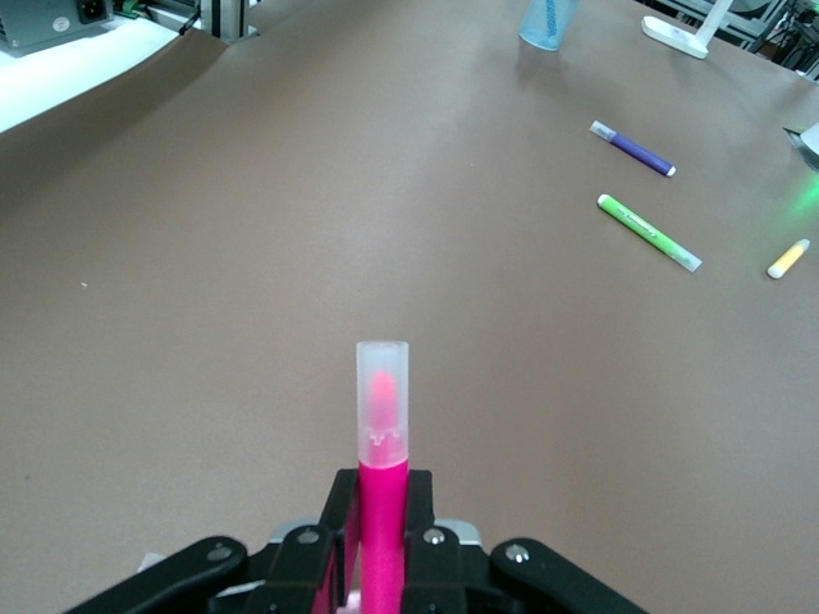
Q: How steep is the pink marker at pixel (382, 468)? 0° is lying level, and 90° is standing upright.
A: 43°
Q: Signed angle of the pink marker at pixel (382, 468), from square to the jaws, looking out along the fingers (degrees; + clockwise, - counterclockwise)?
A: 2
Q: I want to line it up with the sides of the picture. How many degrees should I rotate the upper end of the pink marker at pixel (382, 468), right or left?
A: turn it left by 1°
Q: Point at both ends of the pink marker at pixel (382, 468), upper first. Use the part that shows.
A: (384, 341) and (380, 613)
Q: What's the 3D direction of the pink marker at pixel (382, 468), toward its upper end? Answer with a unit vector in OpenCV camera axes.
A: (0.02, -1.00, -0.03)
